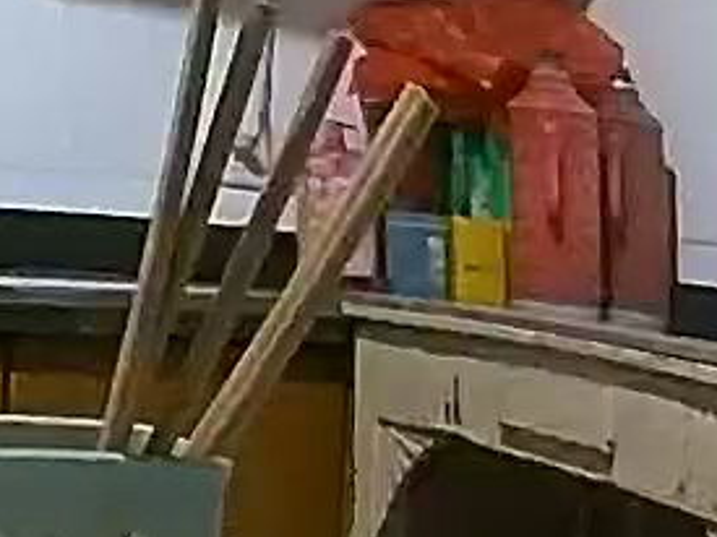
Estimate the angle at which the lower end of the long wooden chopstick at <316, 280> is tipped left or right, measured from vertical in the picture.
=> 32° left
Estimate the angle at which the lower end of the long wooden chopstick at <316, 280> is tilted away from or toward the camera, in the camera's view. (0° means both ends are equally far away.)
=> 2° away
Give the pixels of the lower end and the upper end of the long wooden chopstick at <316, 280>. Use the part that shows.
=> <196, 464> and <427, 93>
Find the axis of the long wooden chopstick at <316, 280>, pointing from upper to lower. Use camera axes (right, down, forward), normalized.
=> [-0.57, 0.82, 0.02]
